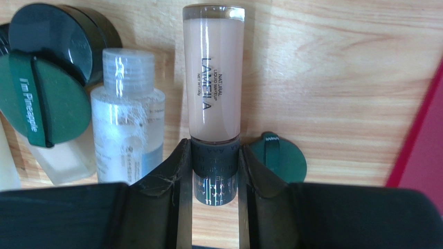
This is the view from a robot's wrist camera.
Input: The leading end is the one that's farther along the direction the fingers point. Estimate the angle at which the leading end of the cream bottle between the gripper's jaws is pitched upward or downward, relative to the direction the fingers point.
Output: up by 58°
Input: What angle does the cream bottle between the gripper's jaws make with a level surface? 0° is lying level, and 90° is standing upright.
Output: 4°
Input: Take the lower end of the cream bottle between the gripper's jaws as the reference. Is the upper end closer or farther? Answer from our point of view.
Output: closer
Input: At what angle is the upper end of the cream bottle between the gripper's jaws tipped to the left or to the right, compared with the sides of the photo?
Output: 0°
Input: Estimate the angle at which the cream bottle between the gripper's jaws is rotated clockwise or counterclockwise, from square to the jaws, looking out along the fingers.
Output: CW by 1°
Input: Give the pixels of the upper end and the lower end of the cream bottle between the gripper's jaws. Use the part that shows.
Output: (214, 4) and (215, 205)
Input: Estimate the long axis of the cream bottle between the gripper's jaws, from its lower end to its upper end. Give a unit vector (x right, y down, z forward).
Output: (0.01, -0.95, -0.32)
